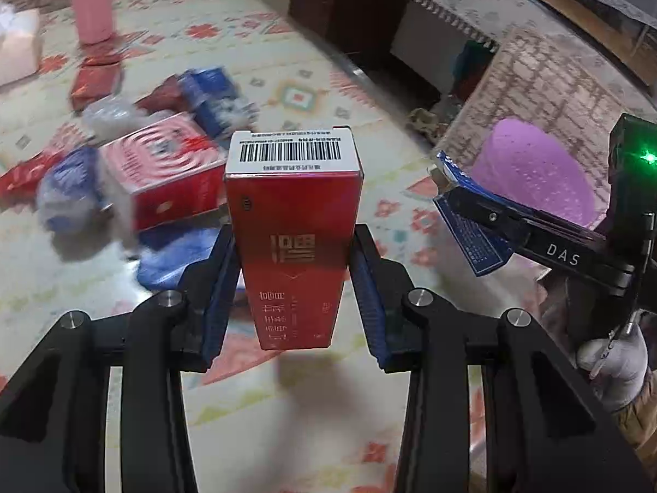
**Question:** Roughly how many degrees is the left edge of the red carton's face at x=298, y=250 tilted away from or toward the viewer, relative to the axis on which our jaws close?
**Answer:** Toward by 2°

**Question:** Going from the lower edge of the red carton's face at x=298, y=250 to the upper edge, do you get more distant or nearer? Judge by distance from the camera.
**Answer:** Nearer

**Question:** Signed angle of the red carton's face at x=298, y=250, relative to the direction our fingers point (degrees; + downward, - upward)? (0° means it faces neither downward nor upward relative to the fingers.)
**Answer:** 19

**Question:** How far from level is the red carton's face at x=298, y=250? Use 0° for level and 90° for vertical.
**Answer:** 79°

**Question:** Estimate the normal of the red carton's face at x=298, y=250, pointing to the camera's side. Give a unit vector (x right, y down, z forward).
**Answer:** x=0.11, y=0.78, z=-0.62

